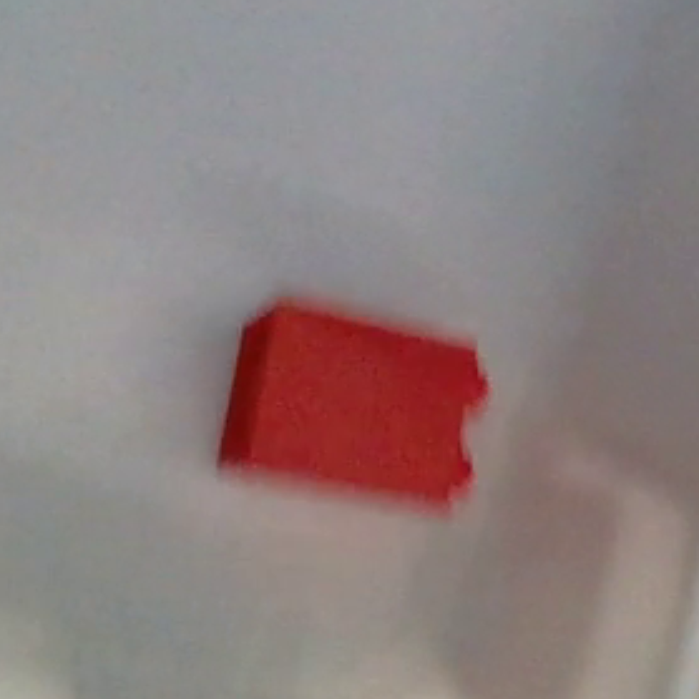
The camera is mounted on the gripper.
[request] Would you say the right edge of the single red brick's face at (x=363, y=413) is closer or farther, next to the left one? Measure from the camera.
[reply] Farther
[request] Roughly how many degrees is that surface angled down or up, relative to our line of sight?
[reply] 0 degrees
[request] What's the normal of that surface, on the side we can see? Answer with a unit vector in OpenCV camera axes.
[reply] (0.29, -0.06, -0.96)
